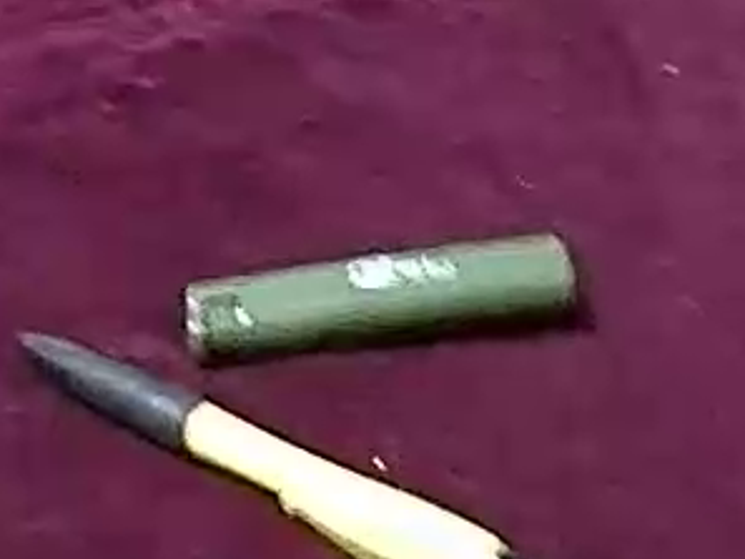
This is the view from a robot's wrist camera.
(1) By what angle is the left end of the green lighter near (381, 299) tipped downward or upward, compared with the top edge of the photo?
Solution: downward by 8 degrees
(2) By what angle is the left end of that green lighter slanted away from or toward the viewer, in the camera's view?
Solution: toward the viewer by 4 degrees
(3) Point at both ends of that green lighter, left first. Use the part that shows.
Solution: (184, 330) and (581, 275)
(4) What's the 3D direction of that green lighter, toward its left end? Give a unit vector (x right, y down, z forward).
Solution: (-0.99, 0.10, -0.06)
